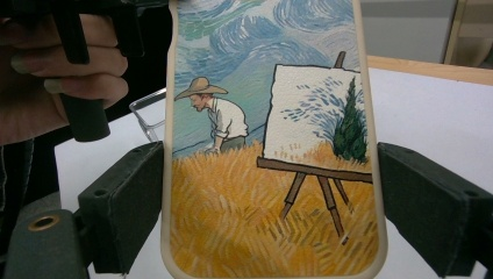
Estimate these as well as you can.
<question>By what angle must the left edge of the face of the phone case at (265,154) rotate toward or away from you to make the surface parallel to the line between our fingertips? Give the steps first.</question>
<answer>Normal (right, down, forward): [-0.04, -0.21, -0.98]
Line between the fingertips: [1.00, 0.01, 0.01]
Result: Turn it toward me by 3°.</answer>
